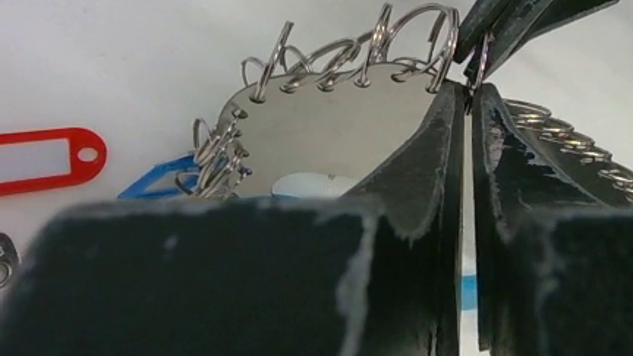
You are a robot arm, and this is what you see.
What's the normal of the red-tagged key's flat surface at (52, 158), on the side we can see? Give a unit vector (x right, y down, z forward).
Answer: x=0.32, y=-0.35, z=-0.88
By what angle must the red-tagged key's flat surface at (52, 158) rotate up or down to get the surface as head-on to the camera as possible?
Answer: turn it 23 degrees down
